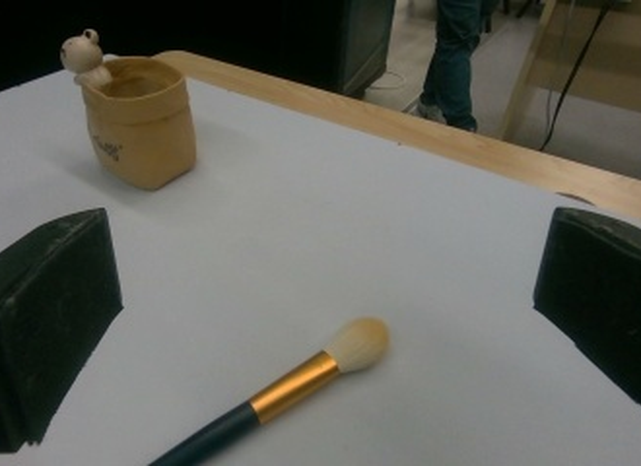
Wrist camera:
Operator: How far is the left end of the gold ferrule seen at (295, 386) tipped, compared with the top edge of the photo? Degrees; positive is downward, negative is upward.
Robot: 33
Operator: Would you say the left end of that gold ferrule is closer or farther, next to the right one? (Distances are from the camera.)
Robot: closer
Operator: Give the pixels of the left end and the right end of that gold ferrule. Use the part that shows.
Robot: (254, 412) and (334, 360)
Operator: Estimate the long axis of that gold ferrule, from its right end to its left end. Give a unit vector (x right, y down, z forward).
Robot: x=-0.80, y=0.40, z=-0.45
